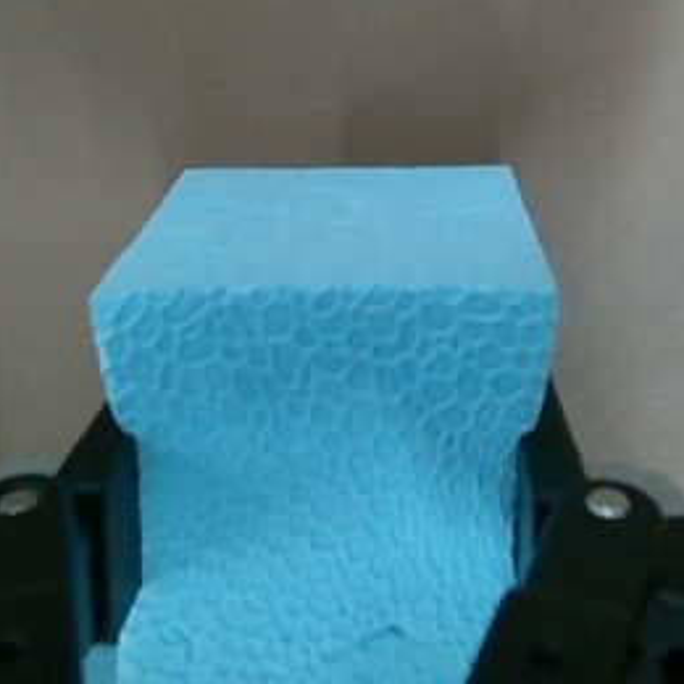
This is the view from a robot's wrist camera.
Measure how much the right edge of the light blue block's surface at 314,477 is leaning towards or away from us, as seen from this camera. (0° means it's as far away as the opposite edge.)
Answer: Towards us by 6 deg.
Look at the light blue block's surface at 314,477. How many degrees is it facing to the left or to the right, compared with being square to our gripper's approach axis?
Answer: To the left by 1 deg.
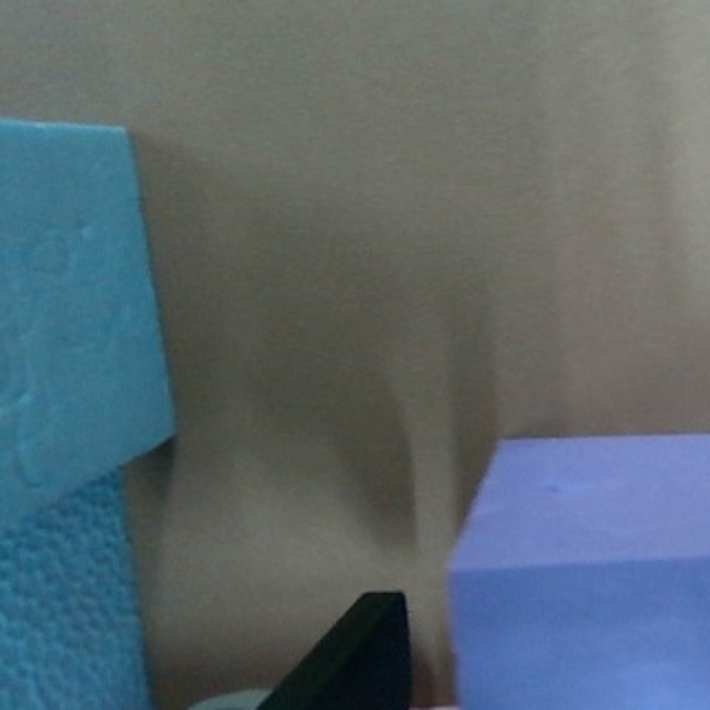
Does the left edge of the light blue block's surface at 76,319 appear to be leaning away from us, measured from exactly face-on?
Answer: Nope.
